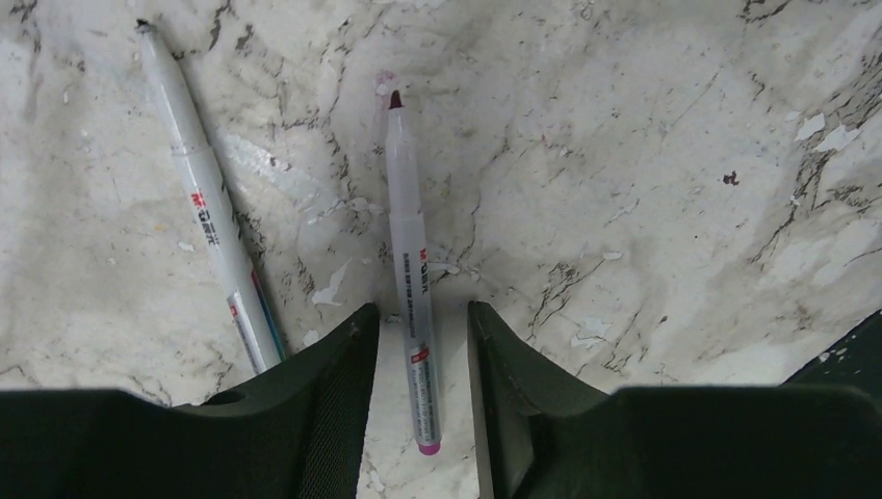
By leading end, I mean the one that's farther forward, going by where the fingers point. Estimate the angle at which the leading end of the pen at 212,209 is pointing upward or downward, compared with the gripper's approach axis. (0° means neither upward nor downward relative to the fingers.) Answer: Upward by 66 deg
